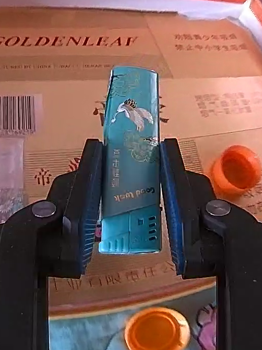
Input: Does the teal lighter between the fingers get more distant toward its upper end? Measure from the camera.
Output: yes
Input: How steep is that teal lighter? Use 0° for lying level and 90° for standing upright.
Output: 8 deg
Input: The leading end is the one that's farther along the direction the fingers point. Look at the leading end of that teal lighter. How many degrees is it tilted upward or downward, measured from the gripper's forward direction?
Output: 40 deg upward
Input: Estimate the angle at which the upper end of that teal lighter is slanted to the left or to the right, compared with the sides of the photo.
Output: 0 deg
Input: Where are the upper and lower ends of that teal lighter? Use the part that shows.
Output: column 130, row 66 and column 129, row 255
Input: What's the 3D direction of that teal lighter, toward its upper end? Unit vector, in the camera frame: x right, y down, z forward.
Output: (0.00, -0.96, 0.27)
